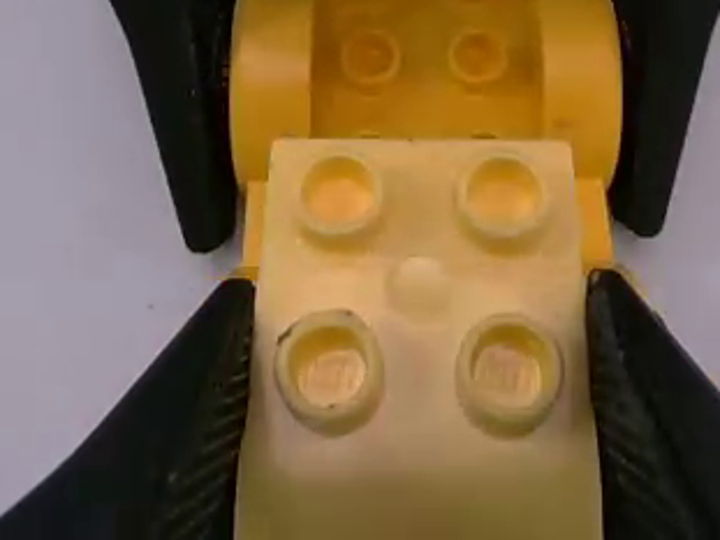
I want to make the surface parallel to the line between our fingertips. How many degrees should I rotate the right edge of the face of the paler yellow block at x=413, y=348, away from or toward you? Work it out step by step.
Normal (right, down, forward): (-0.08, -0.12, -0.99)
Line between the fingertips: (1.00, 0.00, -0.07)
Result: turn it 1° away from me
